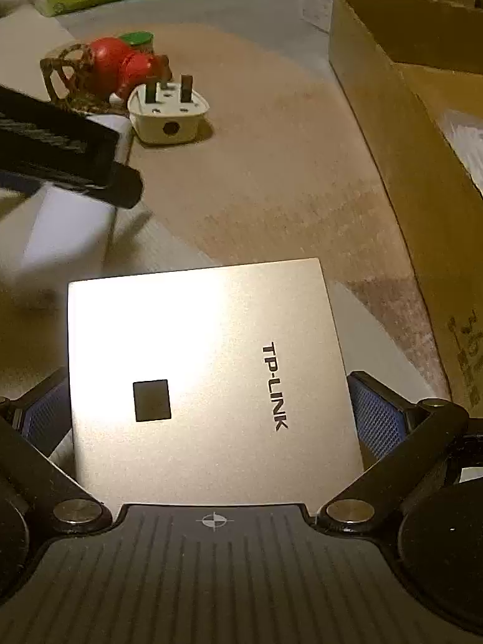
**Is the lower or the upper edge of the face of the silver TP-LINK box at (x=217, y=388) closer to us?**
the lower edge

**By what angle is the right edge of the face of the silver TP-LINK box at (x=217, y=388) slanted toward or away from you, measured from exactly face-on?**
away from me by 2°

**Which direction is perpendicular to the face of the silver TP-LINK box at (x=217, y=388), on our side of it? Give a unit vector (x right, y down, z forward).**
[0.07, -0.37, -0.93]

